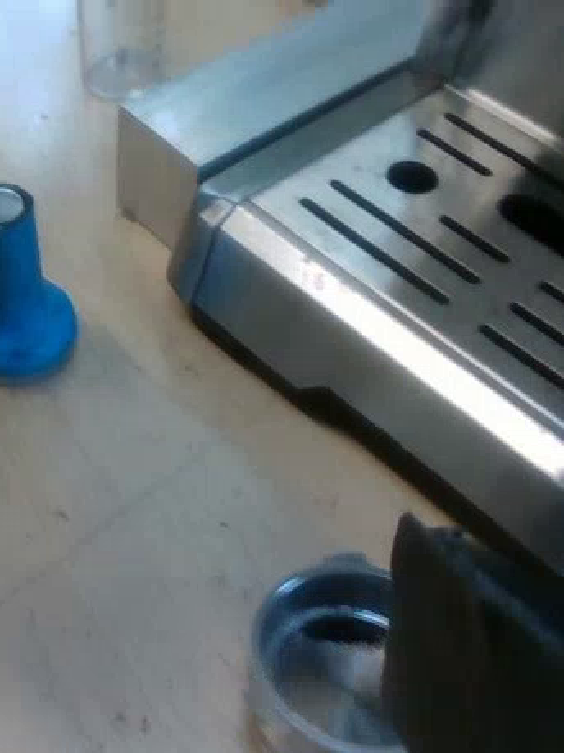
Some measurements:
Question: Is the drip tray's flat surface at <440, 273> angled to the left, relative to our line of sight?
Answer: no

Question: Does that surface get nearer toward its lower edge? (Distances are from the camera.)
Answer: yes

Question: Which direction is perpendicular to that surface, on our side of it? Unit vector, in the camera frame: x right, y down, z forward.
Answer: [0.13, -0.63, -0.76]

